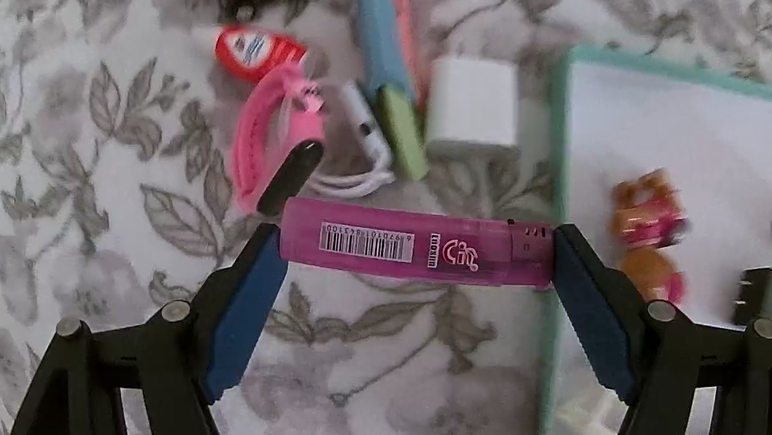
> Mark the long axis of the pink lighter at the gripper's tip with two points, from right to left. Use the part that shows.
(553, 258) and (279, 226)
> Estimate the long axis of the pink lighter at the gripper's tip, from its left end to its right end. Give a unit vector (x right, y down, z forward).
(0.99, 0.13, -0.08)
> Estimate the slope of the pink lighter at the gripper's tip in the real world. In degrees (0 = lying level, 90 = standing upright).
4 degrees
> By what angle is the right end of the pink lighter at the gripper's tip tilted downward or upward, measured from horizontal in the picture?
7 degrees down
